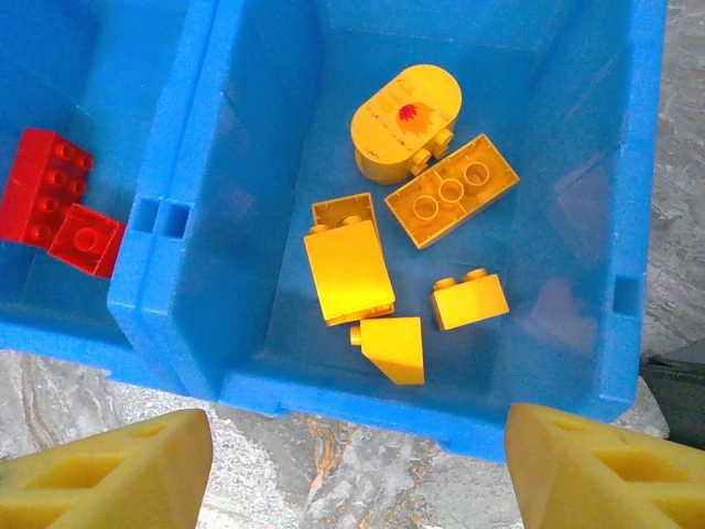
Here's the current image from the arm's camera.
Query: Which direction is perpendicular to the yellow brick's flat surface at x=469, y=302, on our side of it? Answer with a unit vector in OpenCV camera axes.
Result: x=-0.07, y=-0.13, z=-0.99
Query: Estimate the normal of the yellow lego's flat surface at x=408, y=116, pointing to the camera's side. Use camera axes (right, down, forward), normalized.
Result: x=-0.07, y=-0.15, z=-0.99
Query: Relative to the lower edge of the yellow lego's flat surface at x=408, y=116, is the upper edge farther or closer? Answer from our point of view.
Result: farther
